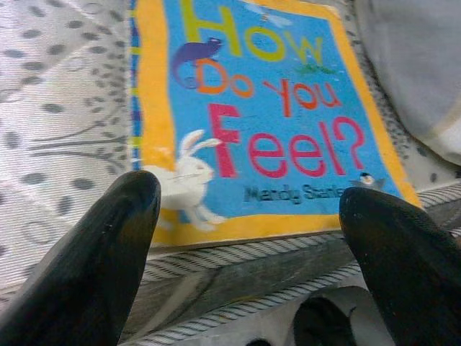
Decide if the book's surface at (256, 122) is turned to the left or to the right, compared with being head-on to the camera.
To the right.
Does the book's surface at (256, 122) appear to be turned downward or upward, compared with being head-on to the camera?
Upward.
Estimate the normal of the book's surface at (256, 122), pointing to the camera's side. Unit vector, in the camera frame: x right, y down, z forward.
[0.30, -0.39, -0.87]
